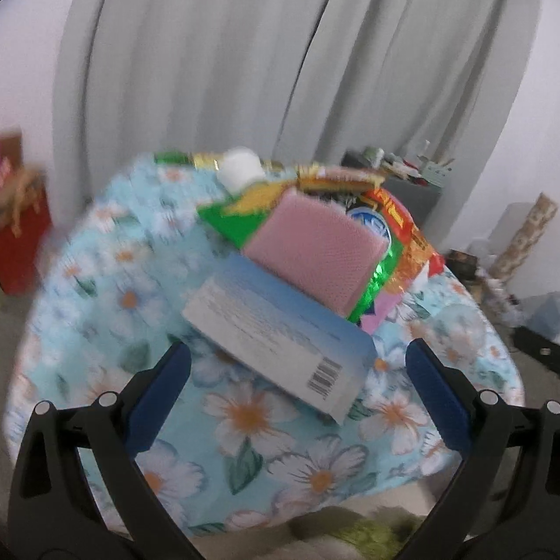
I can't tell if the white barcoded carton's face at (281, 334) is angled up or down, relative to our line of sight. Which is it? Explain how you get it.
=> Normal (right, down, forward): [0.05, -0.55, -0.83]
Result: up
